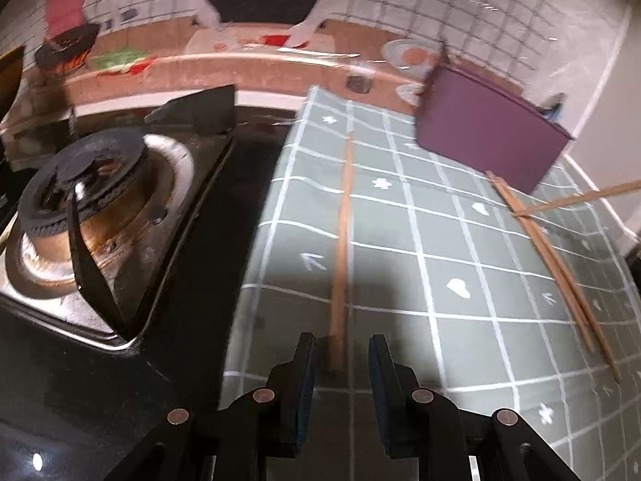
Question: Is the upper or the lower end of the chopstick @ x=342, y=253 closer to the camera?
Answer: the lower end

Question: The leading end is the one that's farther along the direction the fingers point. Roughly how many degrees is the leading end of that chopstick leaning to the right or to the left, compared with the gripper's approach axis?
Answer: 4 degrees to the right

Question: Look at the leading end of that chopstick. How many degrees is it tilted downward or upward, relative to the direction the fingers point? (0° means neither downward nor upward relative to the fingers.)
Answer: 36 degrees upward

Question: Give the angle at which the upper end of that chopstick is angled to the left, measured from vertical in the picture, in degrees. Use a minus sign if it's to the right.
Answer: -4

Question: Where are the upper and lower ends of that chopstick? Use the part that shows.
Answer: x=351, y=134 and x=333, y=371

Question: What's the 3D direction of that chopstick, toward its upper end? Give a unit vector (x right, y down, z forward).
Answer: [0.11, -0.72, 0.69]

